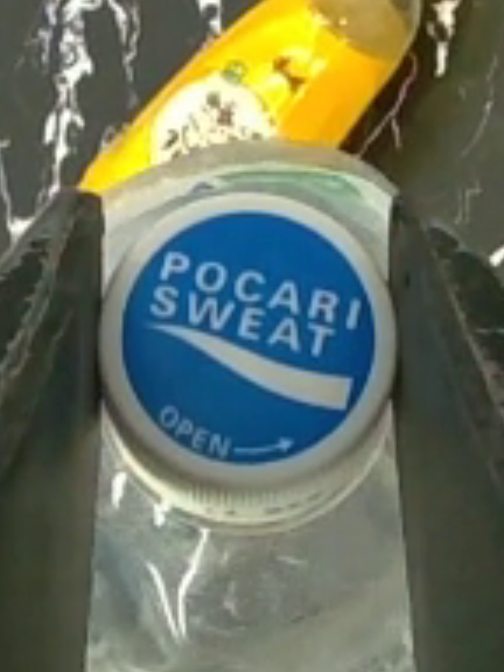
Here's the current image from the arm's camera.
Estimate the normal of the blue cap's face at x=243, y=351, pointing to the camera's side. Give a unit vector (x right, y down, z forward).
x=0.10, y=-0.15, z=-0.98

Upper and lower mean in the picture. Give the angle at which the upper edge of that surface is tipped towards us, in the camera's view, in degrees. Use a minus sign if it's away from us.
-8

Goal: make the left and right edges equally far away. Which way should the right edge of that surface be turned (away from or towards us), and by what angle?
Turn it 5 deg towards us.

